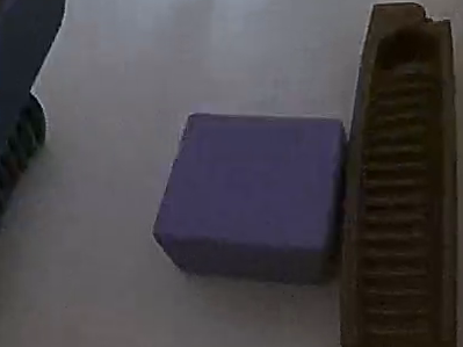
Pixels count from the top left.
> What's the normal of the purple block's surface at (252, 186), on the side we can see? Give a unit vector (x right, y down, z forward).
x=-0.23, y=-0.49, z=-0.84
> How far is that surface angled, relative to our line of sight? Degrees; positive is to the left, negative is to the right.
14
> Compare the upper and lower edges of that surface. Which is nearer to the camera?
The lower edge
